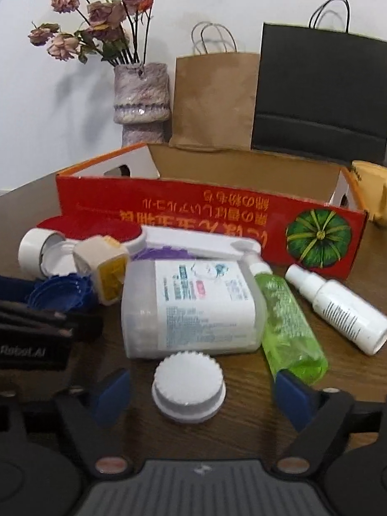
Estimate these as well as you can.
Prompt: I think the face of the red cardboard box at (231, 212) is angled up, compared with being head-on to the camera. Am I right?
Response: Nope.

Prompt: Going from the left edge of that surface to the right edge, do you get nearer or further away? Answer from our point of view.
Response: Nearer.

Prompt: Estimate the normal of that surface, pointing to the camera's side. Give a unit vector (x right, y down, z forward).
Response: (-0.34, 0.47, -0.81)

